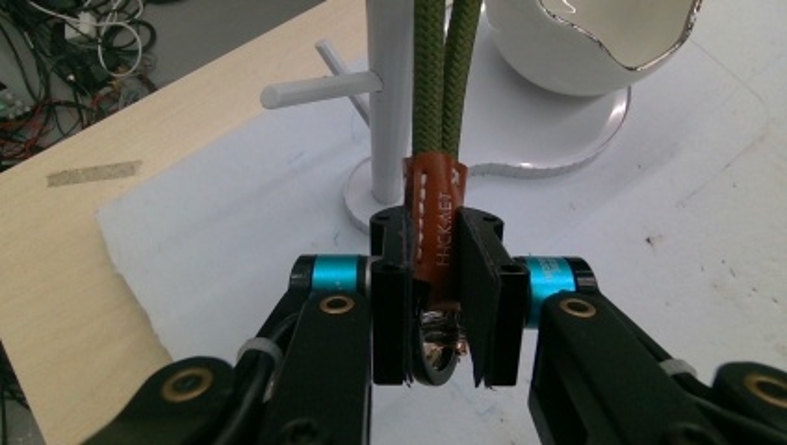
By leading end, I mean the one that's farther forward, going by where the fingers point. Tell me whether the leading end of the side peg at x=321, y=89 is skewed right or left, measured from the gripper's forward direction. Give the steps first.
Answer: Ends: right x=380, y=79; left x=260, y=99
Axis, left to right (right, down, forward): (0.59, -0.36, 0.72)
Fingers: (0.00, -0.30, 0.95)
Result: right
